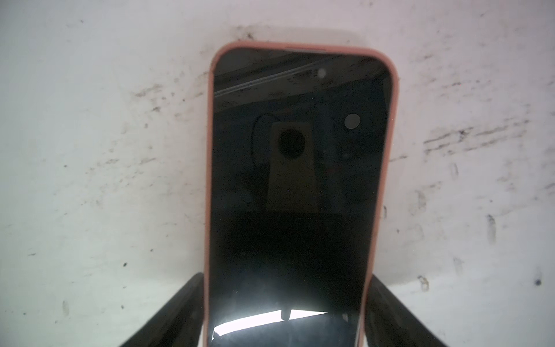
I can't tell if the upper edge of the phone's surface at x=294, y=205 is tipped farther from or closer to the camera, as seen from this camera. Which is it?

closer

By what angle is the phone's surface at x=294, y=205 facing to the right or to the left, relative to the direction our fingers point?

left by 2°

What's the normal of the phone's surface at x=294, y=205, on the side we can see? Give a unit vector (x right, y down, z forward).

x=-0.04, y=0.12, z=-0.99

